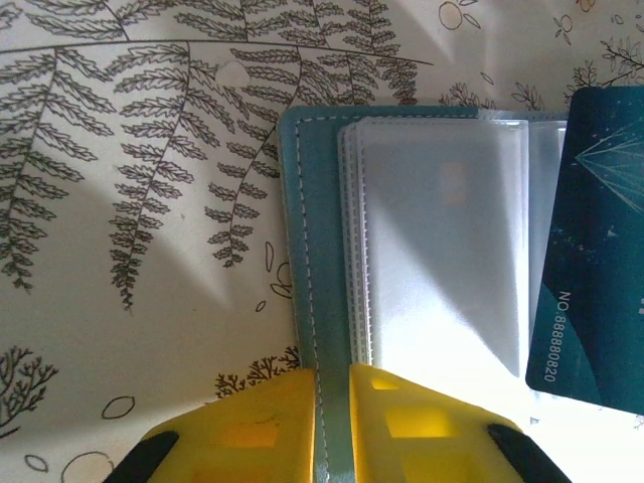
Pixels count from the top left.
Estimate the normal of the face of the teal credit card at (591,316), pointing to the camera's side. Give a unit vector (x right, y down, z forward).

[-0.54, 0.04, -0.84]

